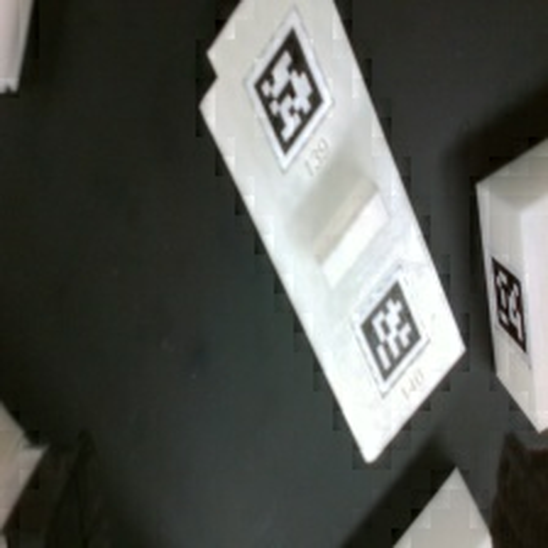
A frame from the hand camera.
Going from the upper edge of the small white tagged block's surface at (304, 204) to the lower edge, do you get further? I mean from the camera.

Yes.

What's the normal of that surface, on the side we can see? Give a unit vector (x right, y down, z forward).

[0.06, 0.31, -0.95]

